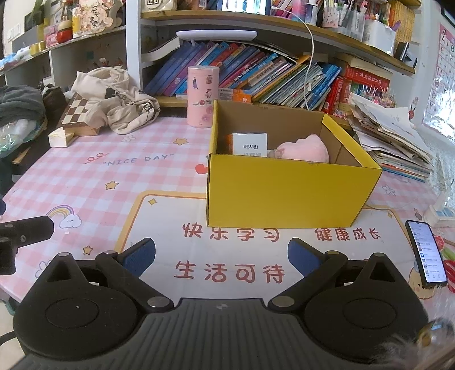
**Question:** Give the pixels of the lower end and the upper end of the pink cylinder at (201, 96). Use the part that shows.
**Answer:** (200, 127) and (203, 65)

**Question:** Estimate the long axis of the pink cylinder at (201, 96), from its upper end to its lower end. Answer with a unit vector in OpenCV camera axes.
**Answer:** x=-0.10, y=0.80, z=0.59

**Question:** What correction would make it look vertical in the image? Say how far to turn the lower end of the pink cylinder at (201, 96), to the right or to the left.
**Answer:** turn it 3° right

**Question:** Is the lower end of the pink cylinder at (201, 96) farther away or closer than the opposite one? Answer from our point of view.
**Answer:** farther away

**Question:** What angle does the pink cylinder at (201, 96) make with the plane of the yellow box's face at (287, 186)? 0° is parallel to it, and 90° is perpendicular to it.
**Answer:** 3°

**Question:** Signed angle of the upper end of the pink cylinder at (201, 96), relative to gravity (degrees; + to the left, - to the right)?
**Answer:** -1

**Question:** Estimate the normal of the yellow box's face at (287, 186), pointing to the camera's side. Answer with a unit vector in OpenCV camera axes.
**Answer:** x=0.03, y=0.64, z=-0.77

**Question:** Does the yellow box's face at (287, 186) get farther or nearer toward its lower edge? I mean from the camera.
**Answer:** farther

